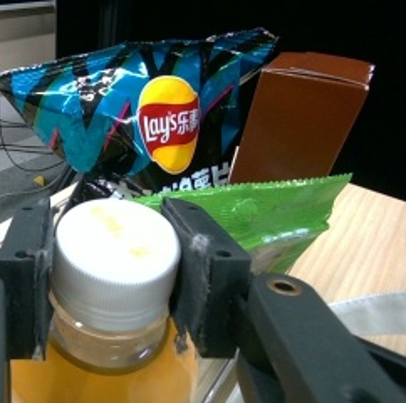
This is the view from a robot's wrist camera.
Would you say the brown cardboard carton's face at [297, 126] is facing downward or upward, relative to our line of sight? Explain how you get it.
Normal (right, down, forward): (-0.33, 0.46, -0.82)
Result: down
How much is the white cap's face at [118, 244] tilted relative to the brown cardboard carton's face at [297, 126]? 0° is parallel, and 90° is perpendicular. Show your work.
Normal (right, down, forward): (0.25, -0.83, -0.50)
Other normal: (-0.33, 0.46, -0.82)
Result: 87 degrees
